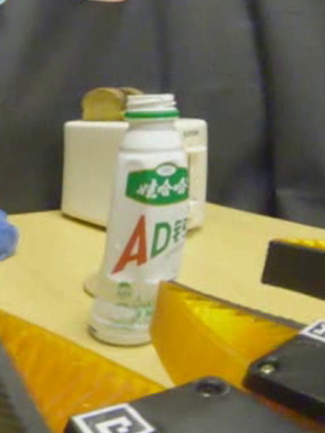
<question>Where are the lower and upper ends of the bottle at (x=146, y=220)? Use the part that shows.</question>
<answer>(x=115, y=343) and (x=157, y=94)</answer>
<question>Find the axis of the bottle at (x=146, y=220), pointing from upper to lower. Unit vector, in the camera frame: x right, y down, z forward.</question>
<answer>x=-0.12, y=0.98, z=0.16</answer>
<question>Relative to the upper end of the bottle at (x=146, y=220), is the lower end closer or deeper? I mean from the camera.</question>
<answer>Deeper</answer>
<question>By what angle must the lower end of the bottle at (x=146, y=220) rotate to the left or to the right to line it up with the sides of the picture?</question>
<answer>Turn it 10° to the right</answer>
